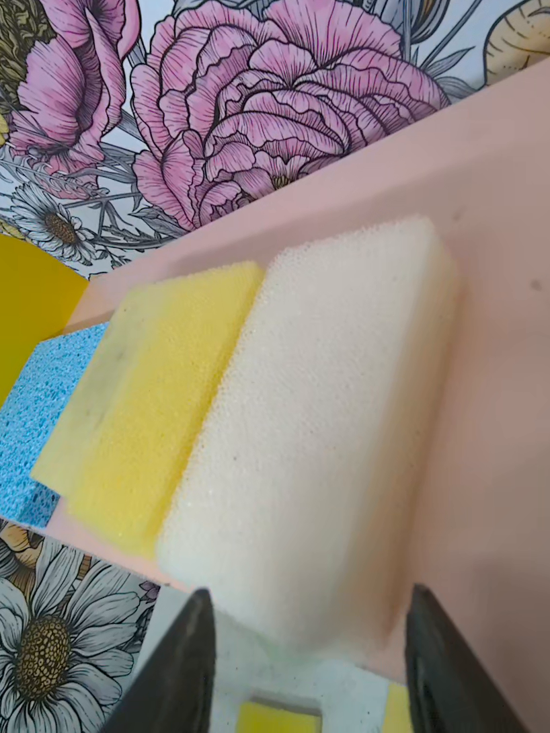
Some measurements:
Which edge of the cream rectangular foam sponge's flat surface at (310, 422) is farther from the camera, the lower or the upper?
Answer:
upper
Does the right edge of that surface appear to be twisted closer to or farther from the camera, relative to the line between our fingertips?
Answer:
closer
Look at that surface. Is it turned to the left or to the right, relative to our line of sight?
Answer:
left
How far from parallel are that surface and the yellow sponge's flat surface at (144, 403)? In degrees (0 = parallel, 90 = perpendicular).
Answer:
9 deg
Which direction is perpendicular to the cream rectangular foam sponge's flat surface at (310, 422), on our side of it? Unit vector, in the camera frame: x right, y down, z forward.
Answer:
(-0.57, -0.43, -0.70)
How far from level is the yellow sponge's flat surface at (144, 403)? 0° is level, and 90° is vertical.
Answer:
1 deg
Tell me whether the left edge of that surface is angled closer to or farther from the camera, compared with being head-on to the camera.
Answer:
farther
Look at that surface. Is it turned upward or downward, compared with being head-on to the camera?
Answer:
up
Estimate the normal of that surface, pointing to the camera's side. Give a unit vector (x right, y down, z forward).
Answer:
(-0.67, -0.45, -0.59)
